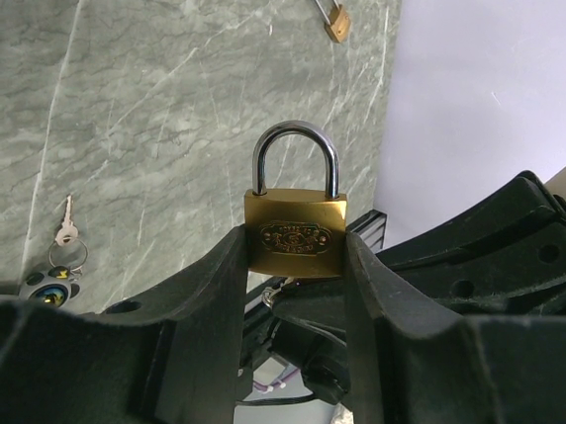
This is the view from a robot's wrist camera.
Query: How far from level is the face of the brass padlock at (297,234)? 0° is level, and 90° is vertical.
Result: 55°
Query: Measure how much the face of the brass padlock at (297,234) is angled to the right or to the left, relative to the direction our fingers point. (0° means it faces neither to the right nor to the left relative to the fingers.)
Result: 1° to the left
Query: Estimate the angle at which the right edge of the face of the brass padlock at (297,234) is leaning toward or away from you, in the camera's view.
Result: 4° toward me
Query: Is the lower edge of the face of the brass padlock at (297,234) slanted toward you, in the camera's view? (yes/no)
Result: No
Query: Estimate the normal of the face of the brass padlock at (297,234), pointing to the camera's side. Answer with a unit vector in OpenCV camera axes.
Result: [-0.10, 0.41, -0.91]
